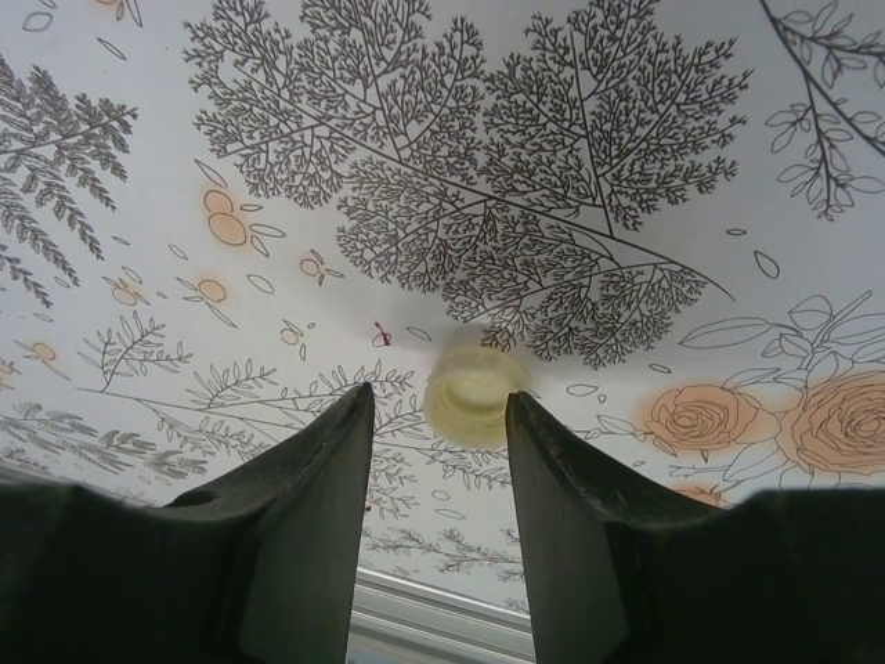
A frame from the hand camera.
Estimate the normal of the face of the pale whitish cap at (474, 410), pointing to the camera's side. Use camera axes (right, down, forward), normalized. x=-0.22, y=0.56, z=-0.80
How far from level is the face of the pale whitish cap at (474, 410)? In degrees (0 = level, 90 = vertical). 3 degrees
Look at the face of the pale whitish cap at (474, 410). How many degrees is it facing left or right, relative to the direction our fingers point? 13 degrees left
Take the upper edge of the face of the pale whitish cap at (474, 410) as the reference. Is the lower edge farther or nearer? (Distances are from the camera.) farther
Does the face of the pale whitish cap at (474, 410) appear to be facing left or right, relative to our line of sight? left
